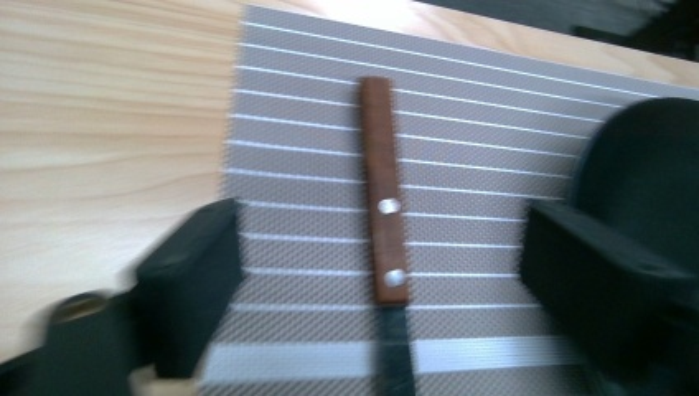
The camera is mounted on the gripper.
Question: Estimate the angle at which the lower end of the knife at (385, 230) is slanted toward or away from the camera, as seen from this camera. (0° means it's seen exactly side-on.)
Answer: Toward the camera by 16 deg.

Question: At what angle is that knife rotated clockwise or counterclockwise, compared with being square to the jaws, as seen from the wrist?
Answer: Counterclockwise by 3 deg.

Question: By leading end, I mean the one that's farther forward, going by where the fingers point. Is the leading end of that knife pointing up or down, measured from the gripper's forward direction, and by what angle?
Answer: Up by 54 deg.

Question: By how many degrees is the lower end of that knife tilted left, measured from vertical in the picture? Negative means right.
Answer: -5

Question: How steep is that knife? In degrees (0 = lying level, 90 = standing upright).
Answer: 2 deg.

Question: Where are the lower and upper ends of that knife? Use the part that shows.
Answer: (399, 395) and (373, 77)

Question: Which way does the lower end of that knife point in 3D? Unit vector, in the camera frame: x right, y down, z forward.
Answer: (0.05, 0.95, -0.32)

